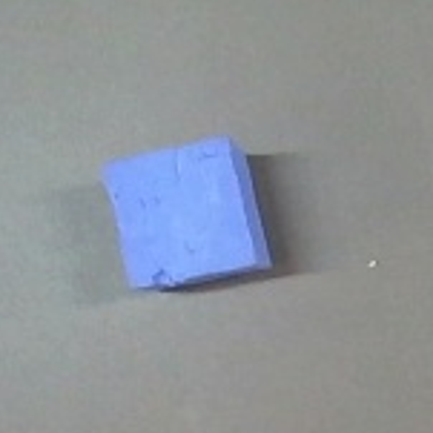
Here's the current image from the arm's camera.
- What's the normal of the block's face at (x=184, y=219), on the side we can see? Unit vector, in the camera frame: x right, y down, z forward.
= x=-0.18, y=-0.07, z=-0.98
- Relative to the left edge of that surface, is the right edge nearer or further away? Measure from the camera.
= nearer
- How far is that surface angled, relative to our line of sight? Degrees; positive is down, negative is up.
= -4
